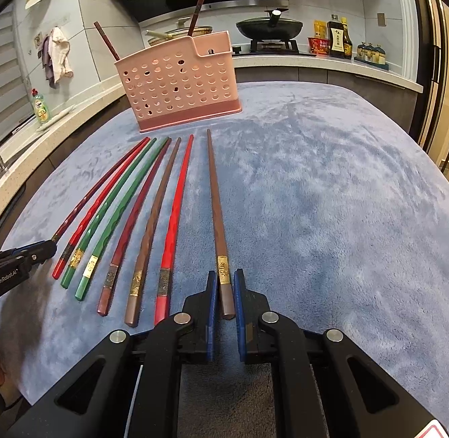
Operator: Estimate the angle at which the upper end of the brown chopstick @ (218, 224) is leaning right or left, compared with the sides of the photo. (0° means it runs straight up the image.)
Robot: 6 degrees left
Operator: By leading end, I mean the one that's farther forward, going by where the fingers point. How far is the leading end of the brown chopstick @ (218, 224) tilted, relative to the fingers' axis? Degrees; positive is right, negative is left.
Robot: -7
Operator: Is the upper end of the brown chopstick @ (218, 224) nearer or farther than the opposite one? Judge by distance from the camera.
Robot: farther
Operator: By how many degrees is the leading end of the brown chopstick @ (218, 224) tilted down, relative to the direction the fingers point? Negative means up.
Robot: -34
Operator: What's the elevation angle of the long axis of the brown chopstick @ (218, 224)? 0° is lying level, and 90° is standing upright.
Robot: 1 degree
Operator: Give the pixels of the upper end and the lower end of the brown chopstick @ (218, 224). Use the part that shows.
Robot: (209, 129) and (229, 319)
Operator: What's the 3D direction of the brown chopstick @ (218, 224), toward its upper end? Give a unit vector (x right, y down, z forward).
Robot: (-0.10, -0.72, 0.69)
